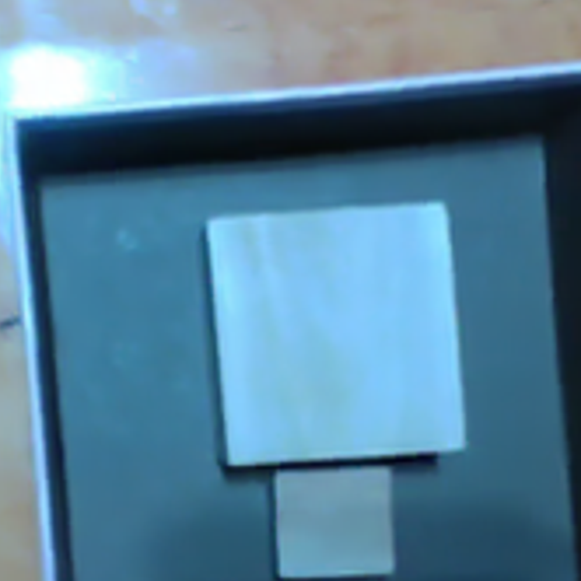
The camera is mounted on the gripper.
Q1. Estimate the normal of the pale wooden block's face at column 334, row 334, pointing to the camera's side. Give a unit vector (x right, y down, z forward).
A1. (0.04, 0.00, -1.00)

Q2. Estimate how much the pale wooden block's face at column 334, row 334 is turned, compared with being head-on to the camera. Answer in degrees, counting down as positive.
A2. 1

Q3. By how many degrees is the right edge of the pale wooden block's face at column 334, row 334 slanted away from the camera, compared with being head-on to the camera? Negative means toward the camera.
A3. 4

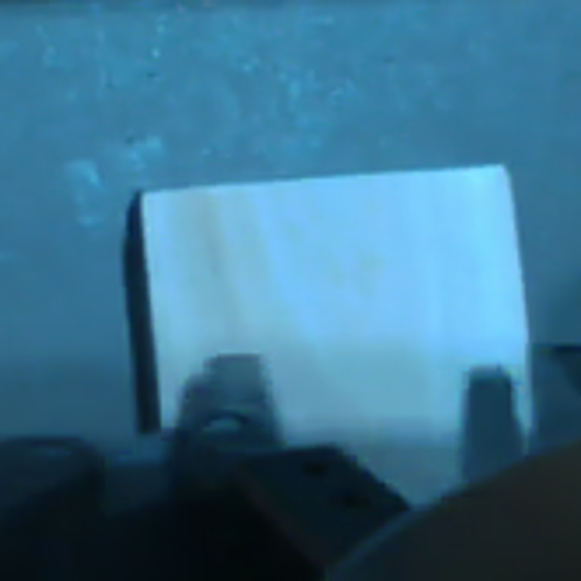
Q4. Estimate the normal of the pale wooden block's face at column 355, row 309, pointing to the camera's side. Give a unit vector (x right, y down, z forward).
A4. (0.12, 0.01, -0.99)

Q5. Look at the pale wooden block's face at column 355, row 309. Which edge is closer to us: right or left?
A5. The left edge

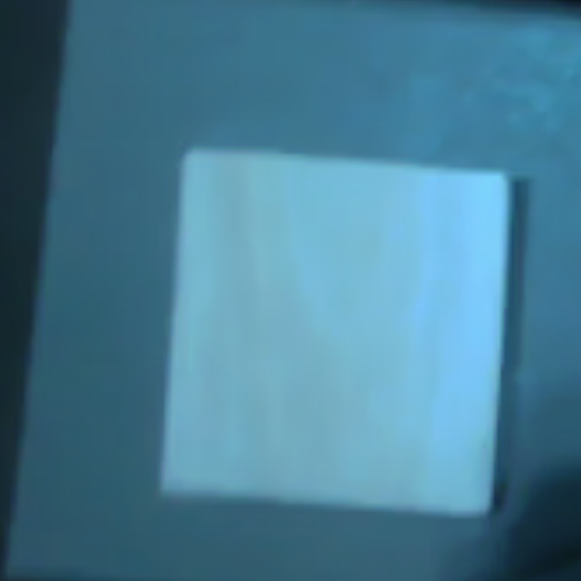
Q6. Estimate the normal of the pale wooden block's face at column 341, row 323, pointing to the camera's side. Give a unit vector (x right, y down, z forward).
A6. (-0.20, 0.05, -0.98)

